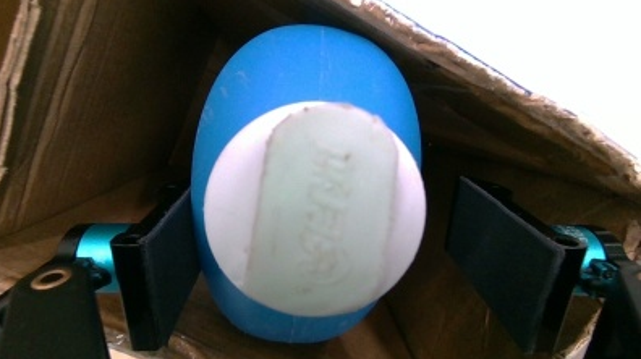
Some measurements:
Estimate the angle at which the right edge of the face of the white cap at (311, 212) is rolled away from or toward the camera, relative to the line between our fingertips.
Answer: 1° toward.
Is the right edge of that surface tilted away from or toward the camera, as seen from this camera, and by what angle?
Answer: 1° away.
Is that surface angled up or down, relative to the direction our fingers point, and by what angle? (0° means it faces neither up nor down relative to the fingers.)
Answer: 4° up.
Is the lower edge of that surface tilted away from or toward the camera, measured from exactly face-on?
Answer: Away.
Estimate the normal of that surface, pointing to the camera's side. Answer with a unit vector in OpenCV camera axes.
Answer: (0.05, 0.21, -0.98)
